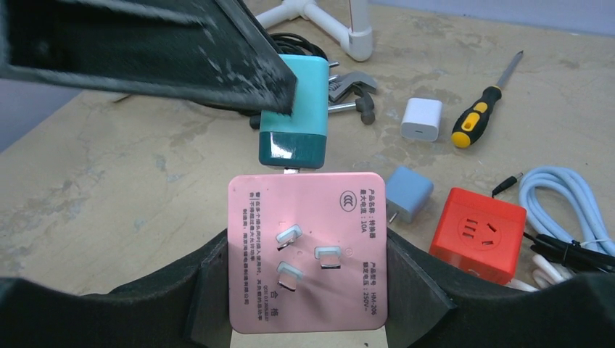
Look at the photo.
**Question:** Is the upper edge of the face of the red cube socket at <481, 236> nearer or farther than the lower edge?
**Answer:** Farther

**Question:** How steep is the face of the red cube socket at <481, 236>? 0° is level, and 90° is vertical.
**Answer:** 1°

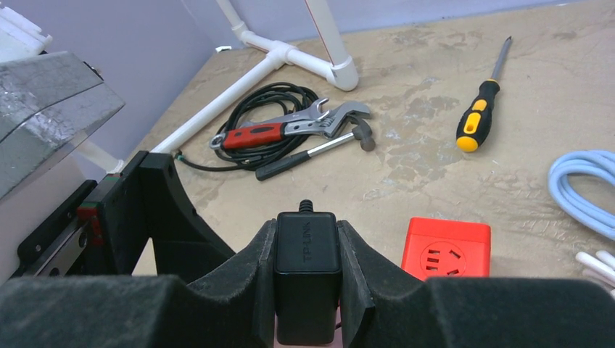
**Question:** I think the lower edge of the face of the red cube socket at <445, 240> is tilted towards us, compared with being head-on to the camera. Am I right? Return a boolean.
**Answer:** True

